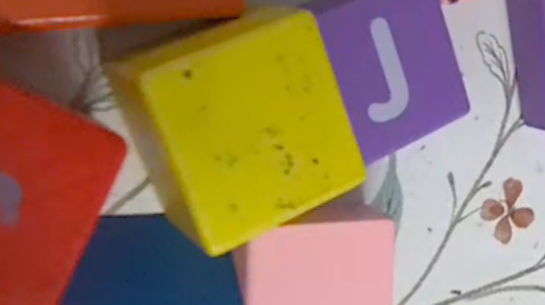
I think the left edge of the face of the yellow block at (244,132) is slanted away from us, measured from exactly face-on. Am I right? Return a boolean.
false
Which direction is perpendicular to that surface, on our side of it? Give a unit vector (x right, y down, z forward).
x=0.29, y=0.12, z=-0.95
